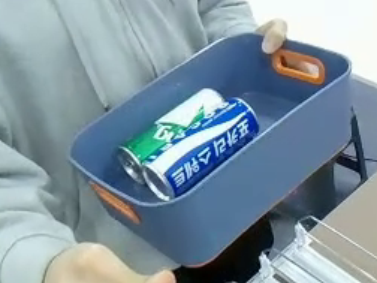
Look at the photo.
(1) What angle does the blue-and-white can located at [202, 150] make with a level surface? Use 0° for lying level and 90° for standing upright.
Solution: 0°
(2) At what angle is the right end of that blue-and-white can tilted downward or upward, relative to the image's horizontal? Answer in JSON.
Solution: {"direction": "up", "degrees": 38}
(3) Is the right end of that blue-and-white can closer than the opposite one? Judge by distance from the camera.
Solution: No
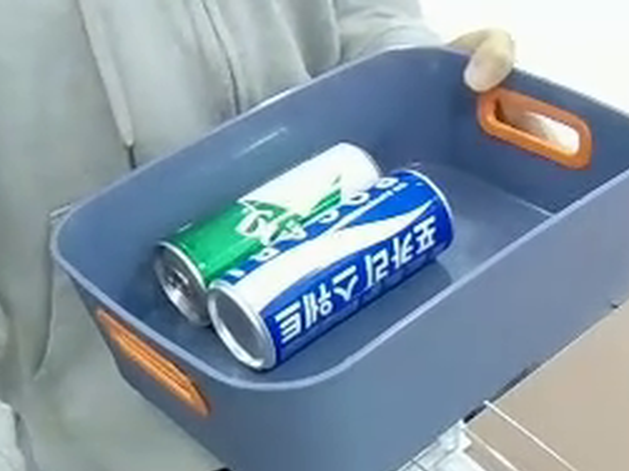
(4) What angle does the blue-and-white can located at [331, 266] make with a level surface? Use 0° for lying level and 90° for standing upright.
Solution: 1°
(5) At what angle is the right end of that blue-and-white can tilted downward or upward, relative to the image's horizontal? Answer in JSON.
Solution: {"direction": "up", "degrees": 34}
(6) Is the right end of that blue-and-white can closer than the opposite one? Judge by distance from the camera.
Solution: No
